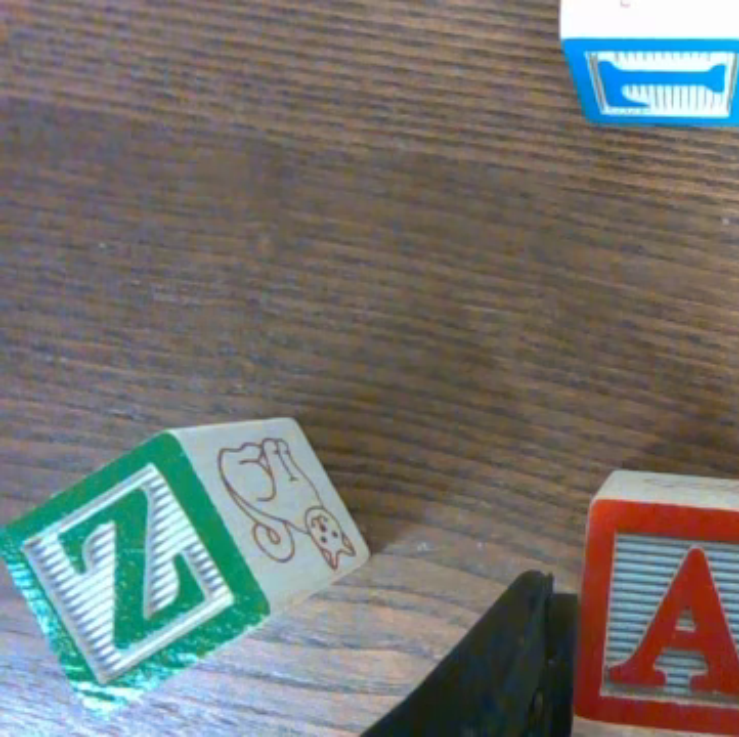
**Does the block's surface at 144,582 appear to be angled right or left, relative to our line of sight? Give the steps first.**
Normal (right, down, forward): [-0.42, -0.03, -0.91]
Result: Left

